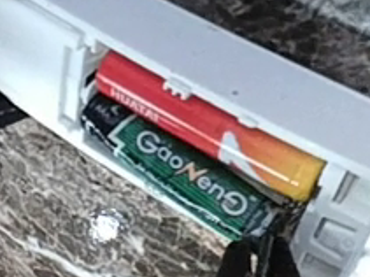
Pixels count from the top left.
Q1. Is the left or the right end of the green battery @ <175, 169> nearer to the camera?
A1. Right.

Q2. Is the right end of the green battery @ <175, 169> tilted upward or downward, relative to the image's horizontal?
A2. Down.

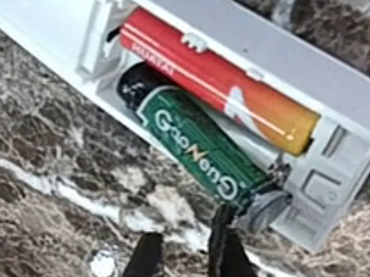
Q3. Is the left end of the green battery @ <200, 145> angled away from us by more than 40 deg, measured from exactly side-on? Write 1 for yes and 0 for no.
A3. 0

